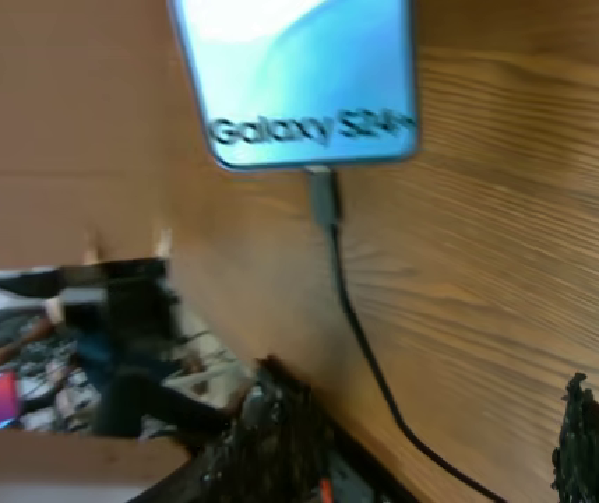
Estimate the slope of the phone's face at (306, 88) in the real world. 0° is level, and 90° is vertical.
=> 48°
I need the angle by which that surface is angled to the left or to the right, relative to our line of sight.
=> 13° left
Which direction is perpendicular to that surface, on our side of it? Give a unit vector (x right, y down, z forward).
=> [-0.22, 0.41, -0.89]
